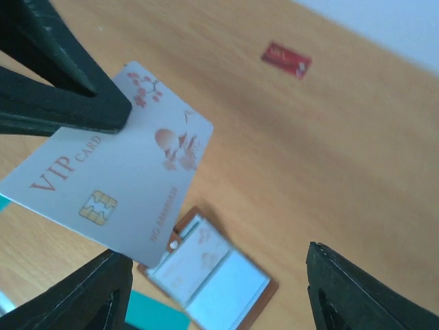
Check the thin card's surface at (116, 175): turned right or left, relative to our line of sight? right
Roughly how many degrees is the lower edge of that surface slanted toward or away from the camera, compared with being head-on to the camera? 22 degrees toward
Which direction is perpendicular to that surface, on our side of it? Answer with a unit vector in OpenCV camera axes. [0.59, -0.39, -0.71]
